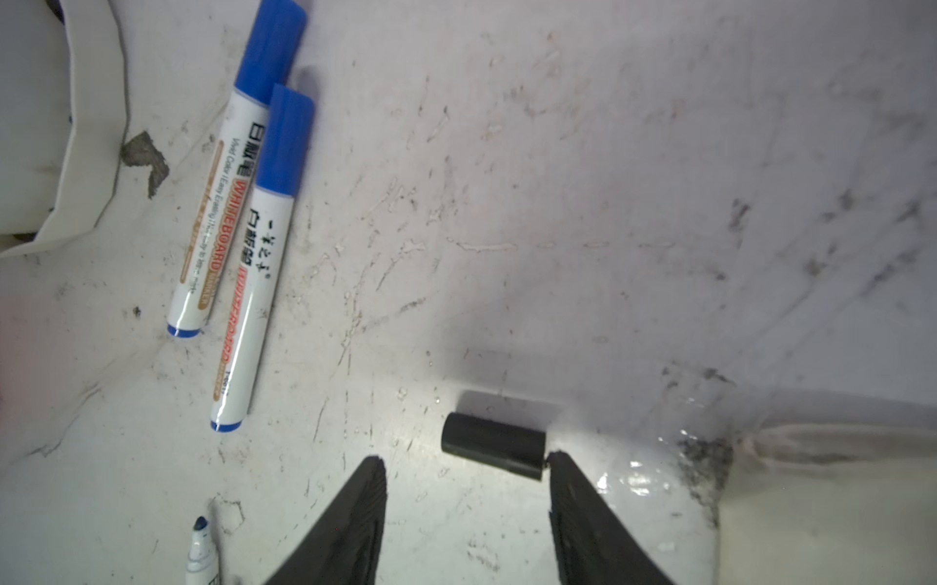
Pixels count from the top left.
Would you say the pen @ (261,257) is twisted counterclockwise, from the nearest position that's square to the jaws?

nope

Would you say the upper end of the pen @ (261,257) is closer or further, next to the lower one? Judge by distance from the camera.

closer

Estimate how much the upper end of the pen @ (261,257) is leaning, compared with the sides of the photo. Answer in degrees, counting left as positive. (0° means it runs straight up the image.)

-12

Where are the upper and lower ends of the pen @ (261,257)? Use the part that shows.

(296,92) and (224,431)

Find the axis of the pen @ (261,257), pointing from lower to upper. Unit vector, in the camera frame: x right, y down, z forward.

x=0.35, y=-0.91, z=-0.23

